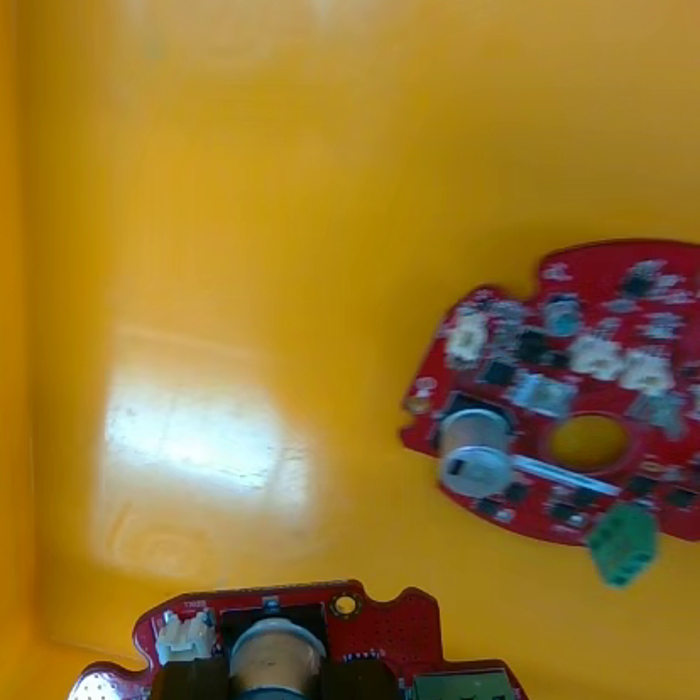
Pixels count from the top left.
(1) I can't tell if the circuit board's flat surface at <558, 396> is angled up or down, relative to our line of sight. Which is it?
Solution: Down.
